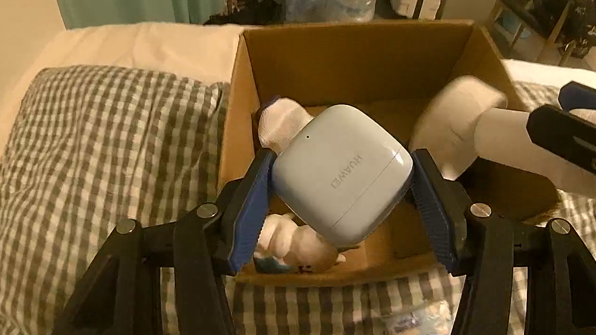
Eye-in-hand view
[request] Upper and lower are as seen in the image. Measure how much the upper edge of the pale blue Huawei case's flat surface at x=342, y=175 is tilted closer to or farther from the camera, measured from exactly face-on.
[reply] 8° farther
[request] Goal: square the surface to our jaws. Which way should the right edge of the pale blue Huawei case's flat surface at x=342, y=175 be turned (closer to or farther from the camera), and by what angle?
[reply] 0°
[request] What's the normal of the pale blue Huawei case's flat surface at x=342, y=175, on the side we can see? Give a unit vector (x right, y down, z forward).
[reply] x=-0.13, y=-0.17, z=-0.98
